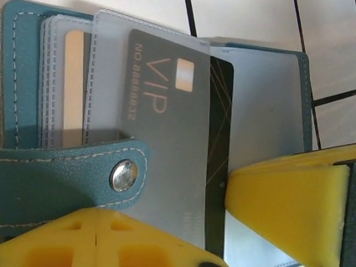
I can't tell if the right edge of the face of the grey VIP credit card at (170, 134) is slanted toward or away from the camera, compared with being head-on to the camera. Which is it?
Away from the camera
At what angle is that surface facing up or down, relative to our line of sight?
0°
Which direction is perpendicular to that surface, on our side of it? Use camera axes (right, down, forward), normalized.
(0.72, -0.01, -0.69)
